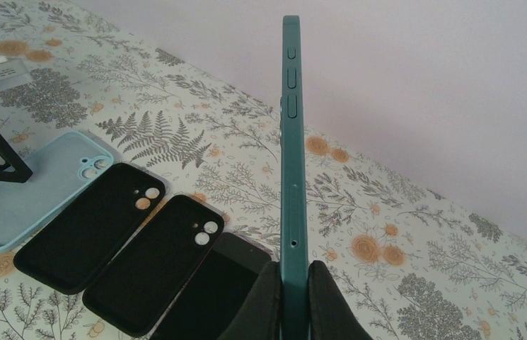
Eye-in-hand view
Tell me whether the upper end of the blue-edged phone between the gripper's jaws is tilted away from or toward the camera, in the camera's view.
Away
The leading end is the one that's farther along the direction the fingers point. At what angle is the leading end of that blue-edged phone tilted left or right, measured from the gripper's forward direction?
2° left
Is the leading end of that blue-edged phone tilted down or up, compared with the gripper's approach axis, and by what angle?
36° up
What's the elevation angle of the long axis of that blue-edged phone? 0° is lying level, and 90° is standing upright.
7°
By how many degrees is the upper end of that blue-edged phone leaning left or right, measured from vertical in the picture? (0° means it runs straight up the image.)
1° left
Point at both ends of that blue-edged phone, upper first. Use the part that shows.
x=290, y=15 and x=296, y=339
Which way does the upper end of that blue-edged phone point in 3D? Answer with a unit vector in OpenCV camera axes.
(0.03, -0.87, 0.48)
